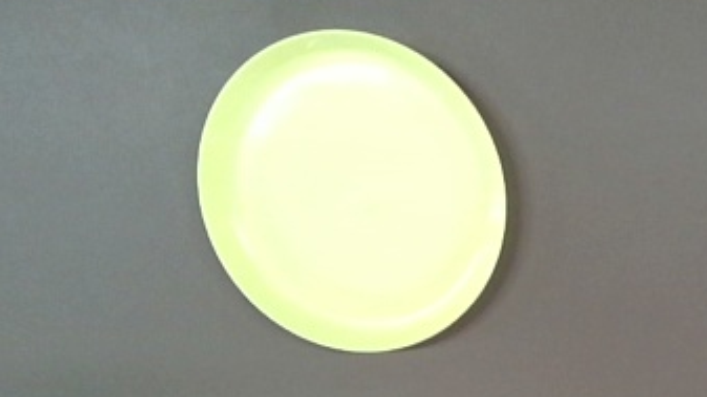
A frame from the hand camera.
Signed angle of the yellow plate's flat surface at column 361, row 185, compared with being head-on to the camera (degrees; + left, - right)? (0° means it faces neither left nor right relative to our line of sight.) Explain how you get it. Normal (right, down, forward): x=-0.28, y=0.07, z=-0.96
Result: 16
